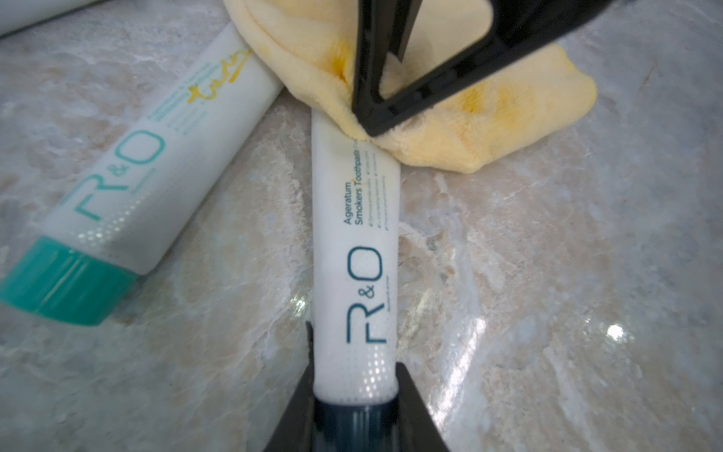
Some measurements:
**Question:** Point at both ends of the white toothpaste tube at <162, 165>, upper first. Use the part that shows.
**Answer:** <253, 47> and <47, 317>

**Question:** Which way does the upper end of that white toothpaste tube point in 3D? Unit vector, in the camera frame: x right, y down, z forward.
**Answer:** x=0.30, y=-0.86, z=0.42

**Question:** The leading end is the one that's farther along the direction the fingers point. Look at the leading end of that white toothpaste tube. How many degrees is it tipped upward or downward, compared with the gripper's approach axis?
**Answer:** 37° up.

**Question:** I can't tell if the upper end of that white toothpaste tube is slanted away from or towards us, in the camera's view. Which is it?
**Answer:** Away.

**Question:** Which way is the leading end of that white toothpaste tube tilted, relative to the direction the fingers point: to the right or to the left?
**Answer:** Right.

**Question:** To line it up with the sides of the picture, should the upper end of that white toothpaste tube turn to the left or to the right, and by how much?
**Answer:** Turn it 37° left.

